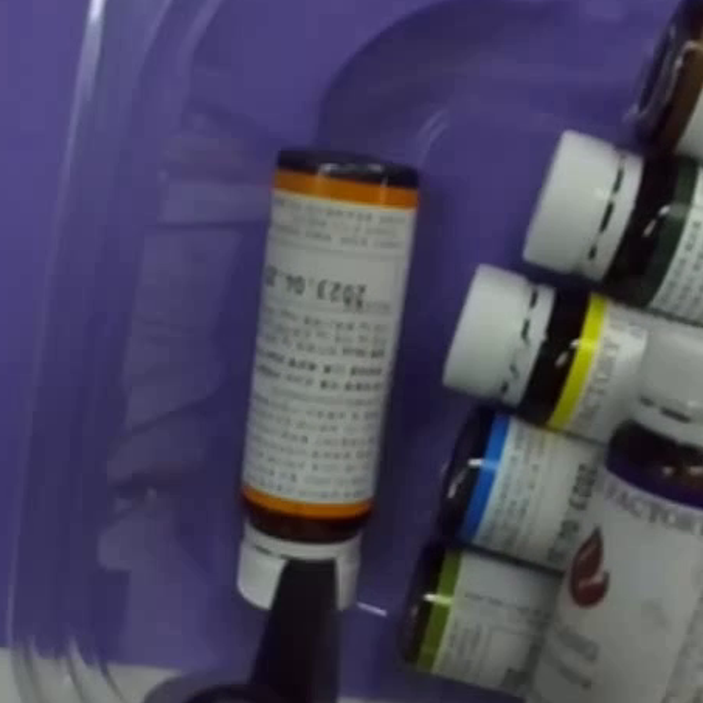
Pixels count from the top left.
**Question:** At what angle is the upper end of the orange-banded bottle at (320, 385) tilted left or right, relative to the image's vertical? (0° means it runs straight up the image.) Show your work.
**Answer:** Ends: upper (347, 152); lower (294, 611)
Result: 7 degrees right.

